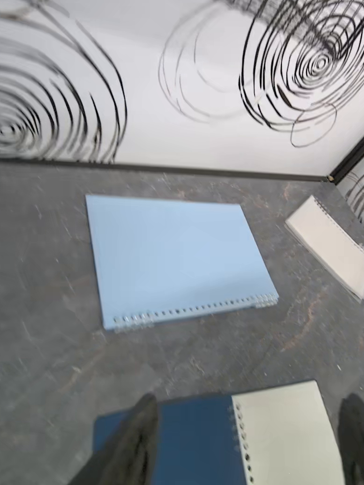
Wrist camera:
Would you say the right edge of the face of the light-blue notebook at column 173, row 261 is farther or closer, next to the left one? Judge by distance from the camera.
Farther
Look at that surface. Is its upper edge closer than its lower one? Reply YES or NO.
NO
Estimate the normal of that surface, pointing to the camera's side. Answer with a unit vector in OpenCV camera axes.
(0.35, -0.57, -0.74)
